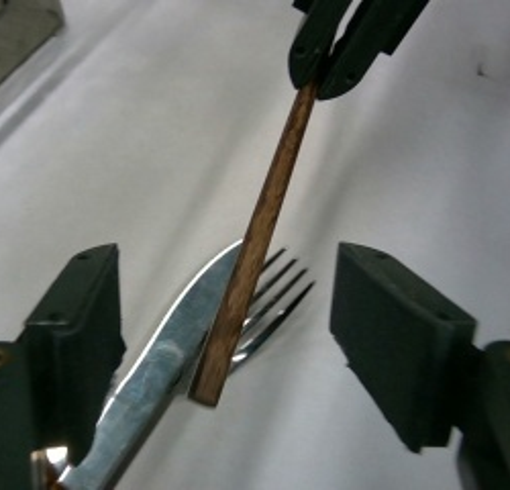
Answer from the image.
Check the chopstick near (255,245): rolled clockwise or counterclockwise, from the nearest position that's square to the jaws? CW
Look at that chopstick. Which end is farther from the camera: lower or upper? upper
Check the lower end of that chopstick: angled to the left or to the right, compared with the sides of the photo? left
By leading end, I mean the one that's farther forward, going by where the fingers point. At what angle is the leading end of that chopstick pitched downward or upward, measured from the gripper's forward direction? up by 44°
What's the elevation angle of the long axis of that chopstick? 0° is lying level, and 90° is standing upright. 2°
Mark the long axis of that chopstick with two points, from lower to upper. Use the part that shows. (200,402) and (311,82)
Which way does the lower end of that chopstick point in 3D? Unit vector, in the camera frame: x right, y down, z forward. (-0.28, 0.82, -0.49)
